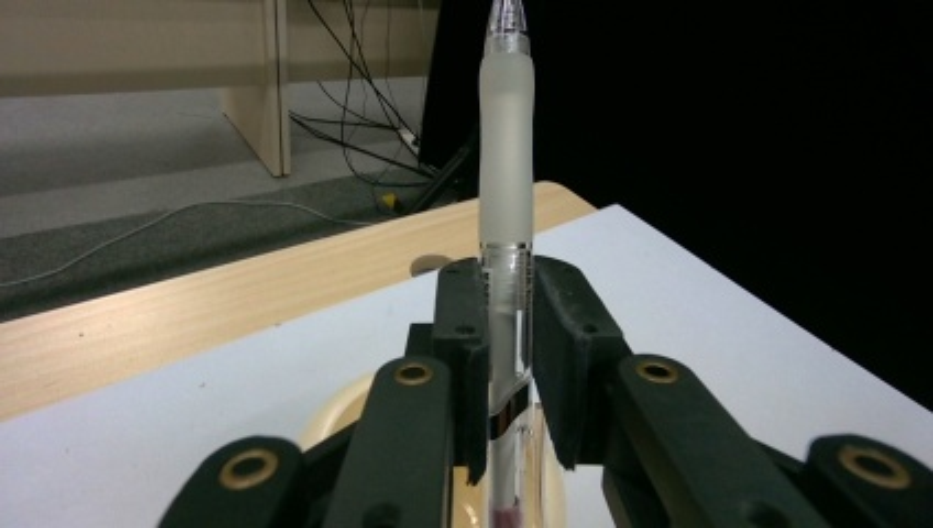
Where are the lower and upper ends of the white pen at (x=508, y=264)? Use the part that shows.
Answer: (x=510, y=527) and (x=505, y=0)
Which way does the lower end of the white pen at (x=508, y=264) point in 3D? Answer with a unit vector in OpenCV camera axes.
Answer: [0.01, 1.00, -0.01]
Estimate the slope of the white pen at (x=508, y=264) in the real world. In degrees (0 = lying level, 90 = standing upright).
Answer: 50°
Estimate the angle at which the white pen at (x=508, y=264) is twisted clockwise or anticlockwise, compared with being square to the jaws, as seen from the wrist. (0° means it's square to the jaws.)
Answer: 0°
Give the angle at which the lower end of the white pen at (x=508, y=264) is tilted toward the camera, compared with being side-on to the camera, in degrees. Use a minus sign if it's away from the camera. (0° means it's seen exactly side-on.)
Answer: 1
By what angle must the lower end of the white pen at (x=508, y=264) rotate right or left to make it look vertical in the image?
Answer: turn it 1° left
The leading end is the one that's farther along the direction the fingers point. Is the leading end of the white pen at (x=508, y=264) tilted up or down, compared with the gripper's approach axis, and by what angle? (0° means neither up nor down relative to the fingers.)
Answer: 72° up
